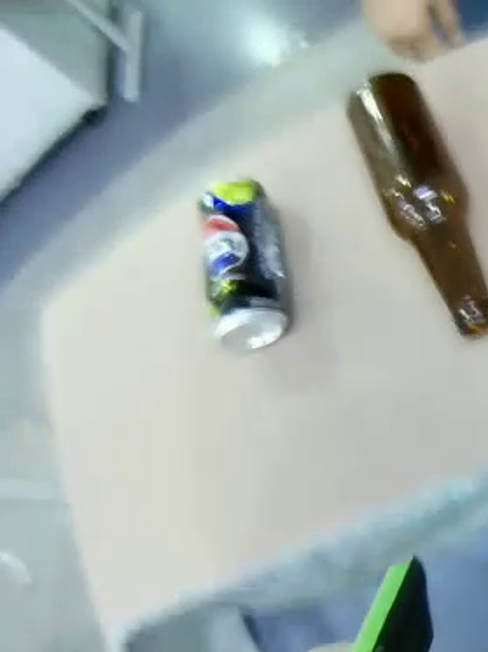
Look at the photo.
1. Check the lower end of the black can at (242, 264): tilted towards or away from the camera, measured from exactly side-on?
Towards the camera
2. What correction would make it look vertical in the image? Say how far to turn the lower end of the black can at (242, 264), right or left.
Turn it left by 9 degrees
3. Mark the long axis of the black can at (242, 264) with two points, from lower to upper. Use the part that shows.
(258, 348) and (230, 180)
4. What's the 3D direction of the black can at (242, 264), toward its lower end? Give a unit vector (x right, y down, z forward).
x=0.20, y=0.93, z=-0.29
